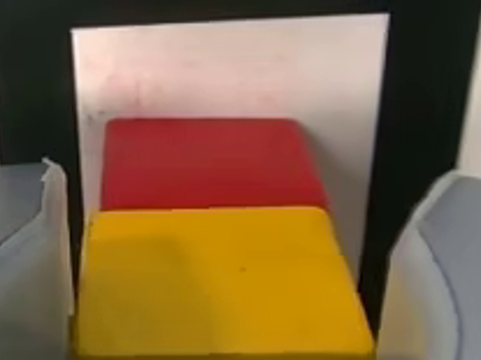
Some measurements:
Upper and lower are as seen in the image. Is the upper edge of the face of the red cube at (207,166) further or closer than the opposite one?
Further.

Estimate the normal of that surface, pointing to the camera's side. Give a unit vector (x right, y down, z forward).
[0.06, -0.92, -0.38]

